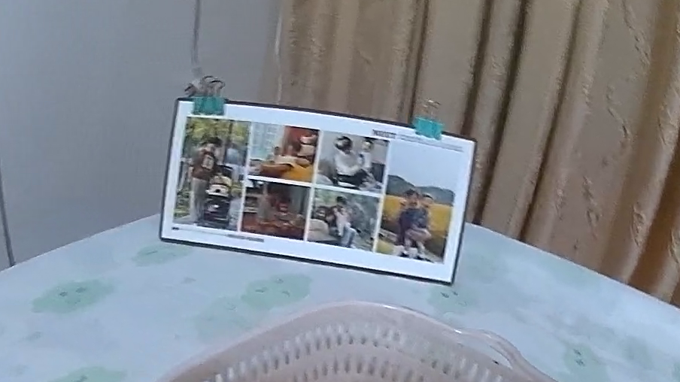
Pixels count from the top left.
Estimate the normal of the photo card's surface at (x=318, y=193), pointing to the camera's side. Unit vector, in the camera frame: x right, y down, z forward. x=0.00, y=-0.02, z=-1.00
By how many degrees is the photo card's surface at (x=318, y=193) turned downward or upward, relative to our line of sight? 1° upward
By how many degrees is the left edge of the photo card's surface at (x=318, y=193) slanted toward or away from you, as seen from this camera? 3° away from me
